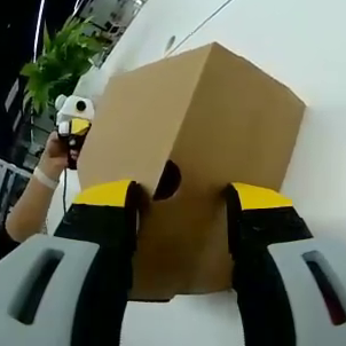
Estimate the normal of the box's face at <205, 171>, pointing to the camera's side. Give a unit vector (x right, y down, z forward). (0.39, 0.23, -0.89)
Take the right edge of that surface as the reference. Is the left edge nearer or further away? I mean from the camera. nearer
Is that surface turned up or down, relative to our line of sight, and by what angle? 14 degrees down
